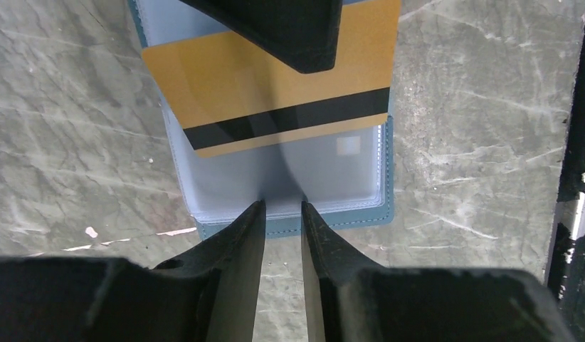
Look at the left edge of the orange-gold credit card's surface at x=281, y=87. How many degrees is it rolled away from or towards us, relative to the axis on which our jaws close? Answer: 6° towards us
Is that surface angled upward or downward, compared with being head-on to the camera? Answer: downward
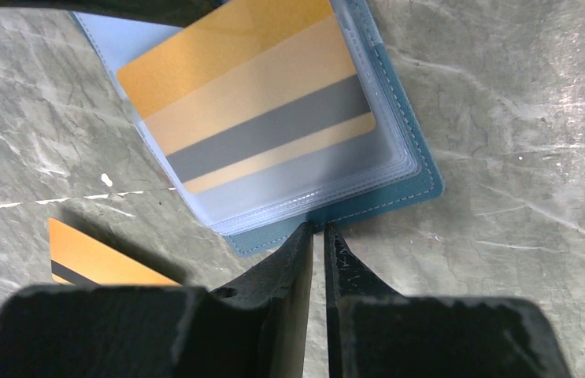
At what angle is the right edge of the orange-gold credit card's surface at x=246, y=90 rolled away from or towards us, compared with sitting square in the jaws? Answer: 9° towards us
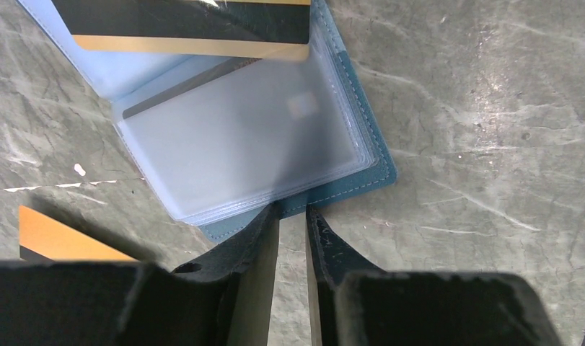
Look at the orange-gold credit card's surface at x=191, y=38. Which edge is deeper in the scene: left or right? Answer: the left edge
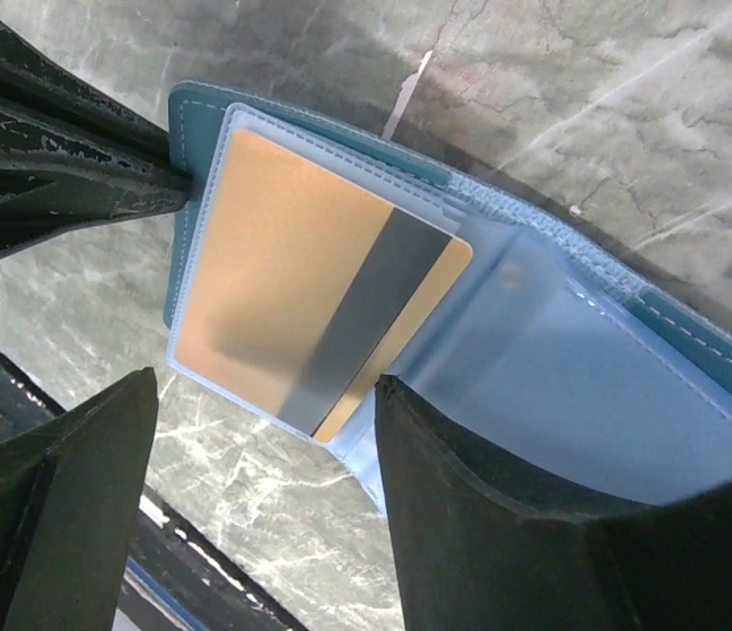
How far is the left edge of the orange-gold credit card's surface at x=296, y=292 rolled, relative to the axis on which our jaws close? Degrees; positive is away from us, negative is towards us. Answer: 20
